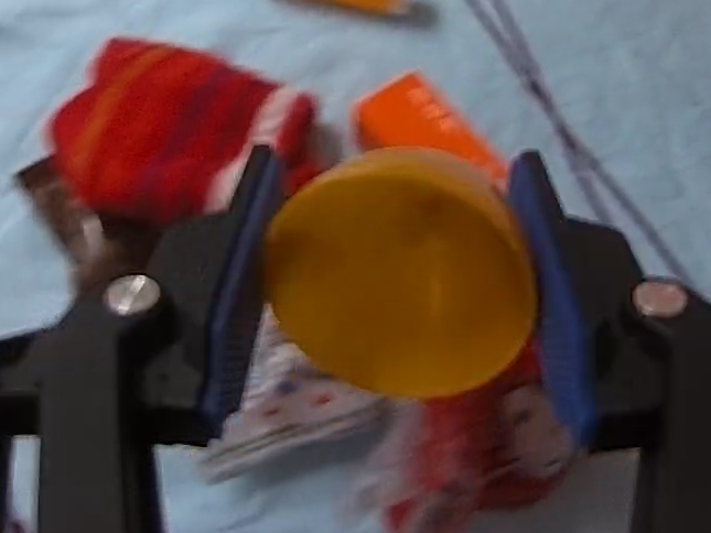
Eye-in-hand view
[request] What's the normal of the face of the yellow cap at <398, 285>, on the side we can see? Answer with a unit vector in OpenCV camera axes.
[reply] x=-0.20, y=0.42, z=-0.88
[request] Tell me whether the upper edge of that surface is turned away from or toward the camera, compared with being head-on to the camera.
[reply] toward the camera
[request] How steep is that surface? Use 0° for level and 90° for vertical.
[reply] 46°
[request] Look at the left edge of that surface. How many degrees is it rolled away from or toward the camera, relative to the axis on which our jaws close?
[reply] away from the camera by 9°
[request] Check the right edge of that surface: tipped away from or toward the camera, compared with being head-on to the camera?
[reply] toward the camera
